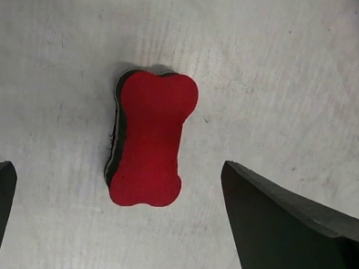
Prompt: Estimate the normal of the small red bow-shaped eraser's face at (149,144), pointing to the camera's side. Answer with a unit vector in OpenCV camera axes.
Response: (0.32, 0.32, -0.89)

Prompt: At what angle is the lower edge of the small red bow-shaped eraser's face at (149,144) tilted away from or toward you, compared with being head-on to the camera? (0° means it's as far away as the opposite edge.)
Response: away from me by 21 degrees

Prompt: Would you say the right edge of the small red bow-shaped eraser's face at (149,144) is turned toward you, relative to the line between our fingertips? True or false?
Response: false

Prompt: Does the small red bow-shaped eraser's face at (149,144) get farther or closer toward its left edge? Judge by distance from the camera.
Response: closer

